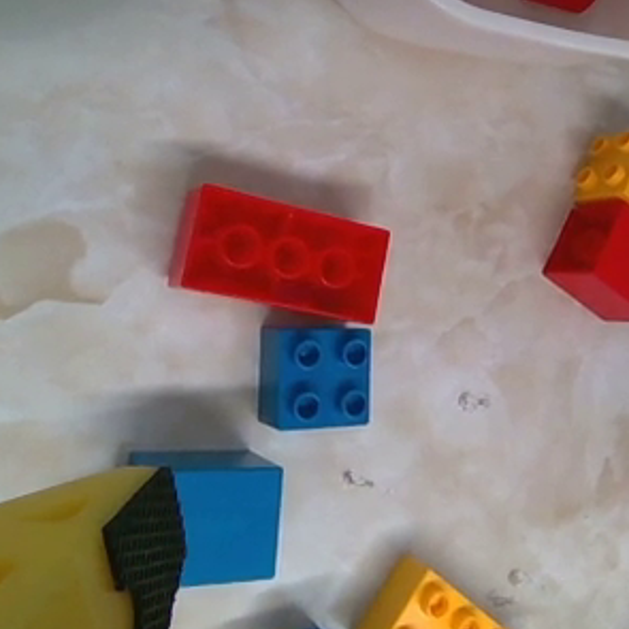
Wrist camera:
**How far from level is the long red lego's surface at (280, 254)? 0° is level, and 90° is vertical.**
4°.

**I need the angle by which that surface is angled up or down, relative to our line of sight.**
2° down.

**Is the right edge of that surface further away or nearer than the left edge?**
Further away.

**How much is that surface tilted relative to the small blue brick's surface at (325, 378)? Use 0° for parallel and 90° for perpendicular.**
4°.

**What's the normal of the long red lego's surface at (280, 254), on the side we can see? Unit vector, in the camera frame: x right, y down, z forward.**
(0.36, 0.09, -0.93)

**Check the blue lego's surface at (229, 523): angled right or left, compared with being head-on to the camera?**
Right.

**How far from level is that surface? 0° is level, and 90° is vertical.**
0°.

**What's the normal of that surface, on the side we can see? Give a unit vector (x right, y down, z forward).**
(0.38, 0.04, -0.92)

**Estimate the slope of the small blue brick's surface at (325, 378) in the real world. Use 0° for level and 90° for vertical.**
2°.

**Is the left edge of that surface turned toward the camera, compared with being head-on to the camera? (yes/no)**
Yes.

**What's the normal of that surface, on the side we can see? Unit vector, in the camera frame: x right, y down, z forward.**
(0.35, 0.03, -0.94)

